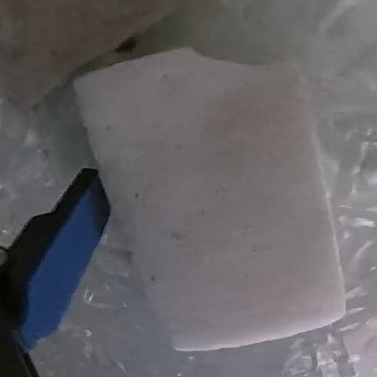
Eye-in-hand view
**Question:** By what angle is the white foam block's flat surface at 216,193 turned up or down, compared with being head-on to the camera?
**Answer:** 18 degrees down

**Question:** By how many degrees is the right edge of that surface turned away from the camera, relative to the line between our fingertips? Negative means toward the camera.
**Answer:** 5

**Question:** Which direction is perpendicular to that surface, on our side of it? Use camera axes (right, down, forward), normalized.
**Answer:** [-0.07, 0.29, -0.95]

